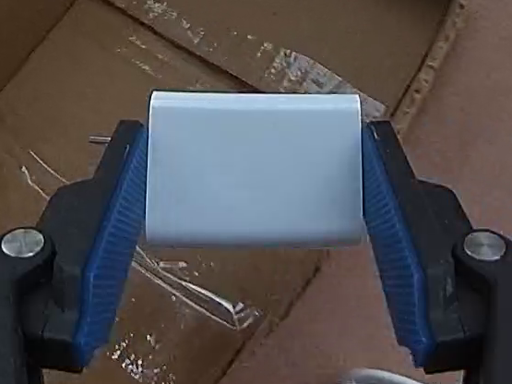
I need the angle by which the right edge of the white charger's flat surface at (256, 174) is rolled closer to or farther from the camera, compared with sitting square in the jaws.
0°
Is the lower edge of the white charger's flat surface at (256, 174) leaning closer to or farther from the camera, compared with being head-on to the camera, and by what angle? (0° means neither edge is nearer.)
closer by 4°
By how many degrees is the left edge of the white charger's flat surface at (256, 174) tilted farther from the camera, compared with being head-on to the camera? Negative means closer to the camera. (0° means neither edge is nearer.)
-1
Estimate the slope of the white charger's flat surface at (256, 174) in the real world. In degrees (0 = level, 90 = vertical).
13°
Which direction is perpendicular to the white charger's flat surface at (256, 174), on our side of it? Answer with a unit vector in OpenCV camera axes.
x=0.01, y=-0.04, z=-1.00
